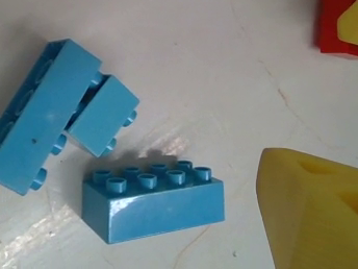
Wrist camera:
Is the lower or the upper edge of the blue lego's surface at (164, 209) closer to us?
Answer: upper
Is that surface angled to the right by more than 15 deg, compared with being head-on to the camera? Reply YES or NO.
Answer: YES
